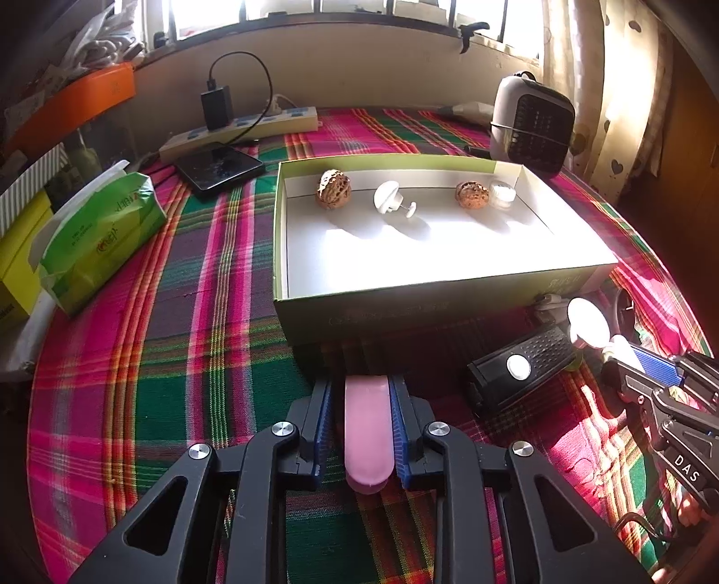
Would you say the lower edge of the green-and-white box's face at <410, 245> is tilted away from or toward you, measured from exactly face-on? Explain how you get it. Normal (right, down, forward): [0.03, -0.63, -0.78]
Result: toward
